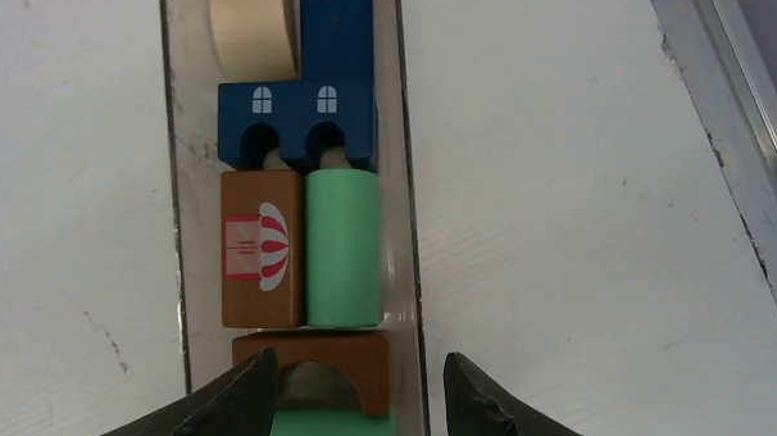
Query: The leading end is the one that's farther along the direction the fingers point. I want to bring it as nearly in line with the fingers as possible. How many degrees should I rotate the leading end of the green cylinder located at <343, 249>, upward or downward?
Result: turn it downward by 38°
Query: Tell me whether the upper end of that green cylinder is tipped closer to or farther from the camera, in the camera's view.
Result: farther from the camera
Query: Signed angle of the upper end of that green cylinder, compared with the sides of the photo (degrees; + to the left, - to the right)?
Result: 2
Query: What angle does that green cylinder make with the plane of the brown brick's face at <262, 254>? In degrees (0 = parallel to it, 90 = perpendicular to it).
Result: 0°
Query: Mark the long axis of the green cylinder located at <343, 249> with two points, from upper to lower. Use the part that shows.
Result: <341, 169> and <346, 327>
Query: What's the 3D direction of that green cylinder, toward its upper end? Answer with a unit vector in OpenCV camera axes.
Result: (-0.04, -0.98, 0.20)
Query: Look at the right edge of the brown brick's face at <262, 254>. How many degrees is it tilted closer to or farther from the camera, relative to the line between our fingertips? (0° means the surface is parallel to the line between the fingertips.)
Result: closer to the camera by 3°
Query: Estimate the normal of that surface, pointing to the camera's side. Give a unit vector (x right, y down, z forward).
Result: (-0.04, -0.20, -0.98)
